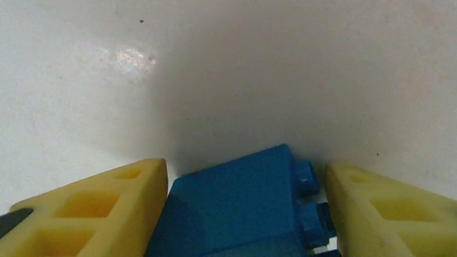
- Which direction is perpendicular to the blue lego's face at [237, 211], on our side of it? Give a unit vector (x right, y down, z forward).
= x=-0.41, y=-0.78, z=-0.47
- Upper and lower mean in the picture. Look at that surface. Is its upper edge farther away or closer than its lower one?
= farther away
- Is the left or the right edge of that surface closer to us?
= the right edge
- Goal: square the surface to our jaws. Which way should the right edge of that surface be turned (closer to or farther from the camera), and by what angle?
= turn it 23 deg farther from the camera
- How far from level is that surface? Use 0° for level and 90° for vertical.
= 87 deg
